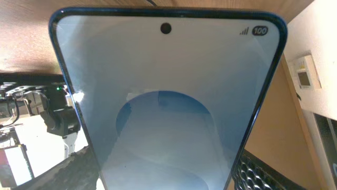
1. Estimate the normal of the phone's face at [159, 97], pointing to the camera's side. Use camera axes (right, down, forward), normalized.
x=-0.04, y=0.51, z=-0.86
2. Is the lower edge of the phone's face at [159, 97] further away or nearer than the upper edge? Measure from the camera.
further away
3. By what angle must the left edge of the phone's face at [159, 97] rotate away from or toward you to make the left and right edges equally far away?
turn it 6° toward me
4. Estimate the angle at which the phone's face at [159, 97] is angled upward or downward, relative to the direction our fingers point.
5° down
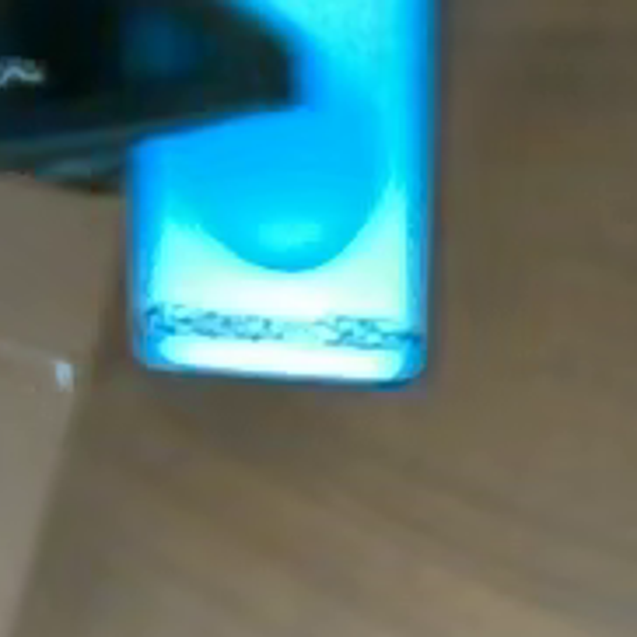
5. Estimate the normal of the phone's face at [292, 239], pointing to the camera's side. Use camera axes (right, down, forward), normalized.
x=-0.39, y=0.01, z=-0.92
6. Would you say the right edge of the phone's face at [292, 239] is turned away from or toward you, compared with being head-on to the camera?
toward
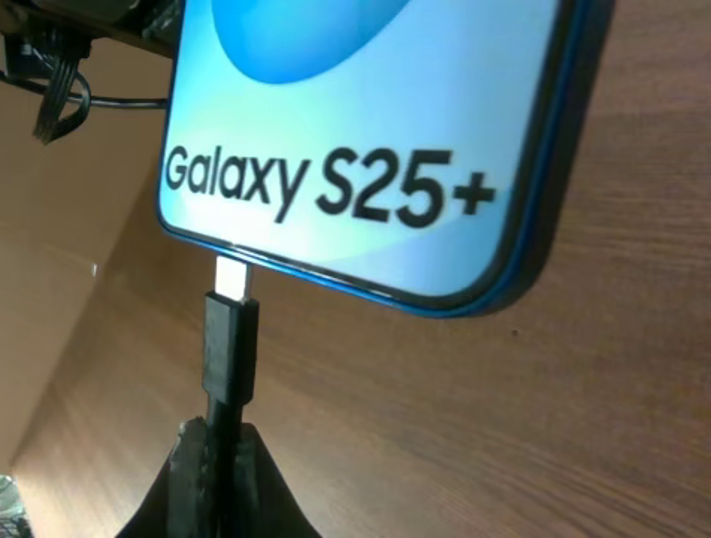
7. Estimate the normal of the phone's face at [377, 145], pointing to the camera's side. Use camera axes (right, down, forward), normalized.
x=-0.56, y=-0.03, z=-0.83
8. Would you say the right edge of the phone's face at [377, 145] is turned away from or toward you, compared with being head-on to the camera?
toward
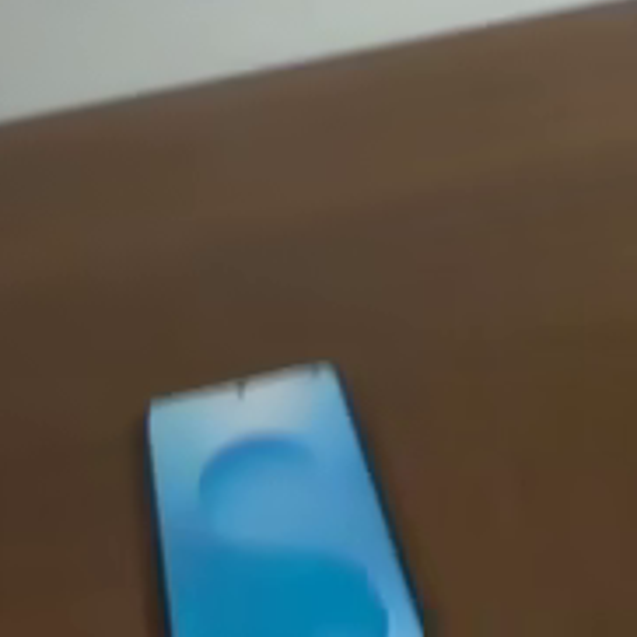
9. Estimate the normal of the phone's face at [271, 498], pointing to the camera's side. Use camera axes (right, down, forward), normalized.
x=-0.11, y=-0.75, z=-0.65
